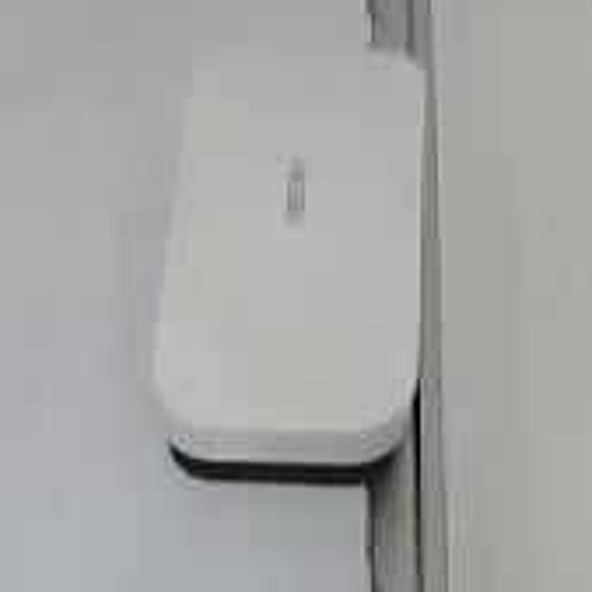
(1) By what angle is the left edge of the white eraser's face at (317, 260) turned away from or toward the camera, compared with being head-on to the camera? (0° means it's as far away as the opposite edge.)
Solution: Away by 2°.
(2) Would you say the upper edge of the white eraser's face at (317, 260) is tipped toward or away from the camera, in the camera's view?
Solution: Away.
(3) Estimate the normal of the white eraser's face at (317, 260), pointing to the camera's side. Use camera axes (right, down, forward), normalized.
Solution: x=-0.03, y=-0.71, z=-0.70
